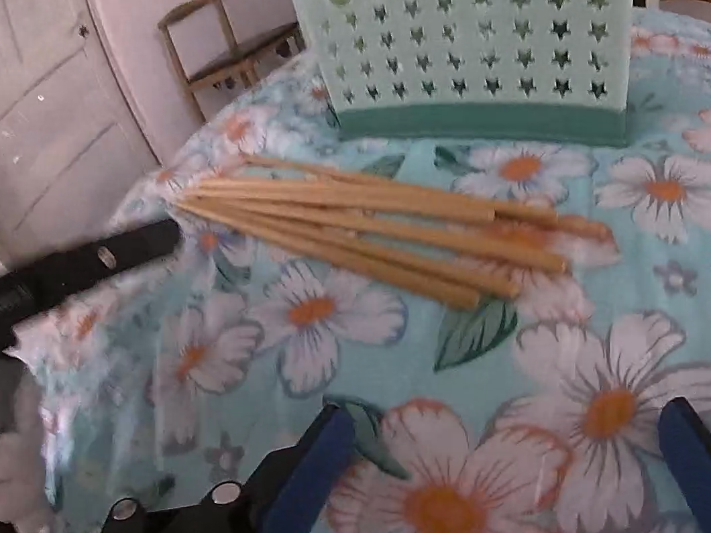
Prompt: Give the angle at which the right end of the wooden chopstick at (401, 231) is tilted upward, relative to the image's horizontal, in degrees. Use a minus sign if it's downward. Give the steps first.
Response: Ends: right (569, 264); left (234, 203)
Result: -10

